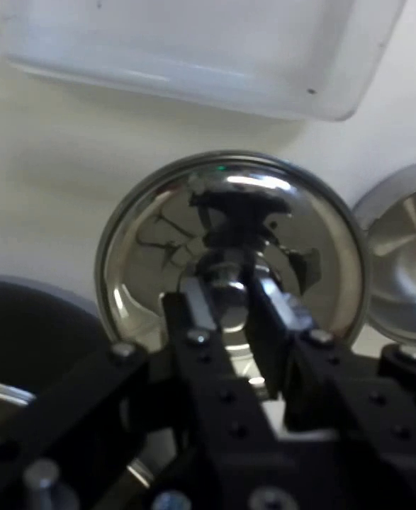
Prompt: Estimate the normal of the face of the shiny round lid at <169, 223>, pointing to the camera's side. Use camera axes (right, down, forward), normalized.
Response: x=0.03, y=0.33, z=-0.94

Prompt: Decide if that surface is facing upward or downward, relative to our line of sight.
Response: Down

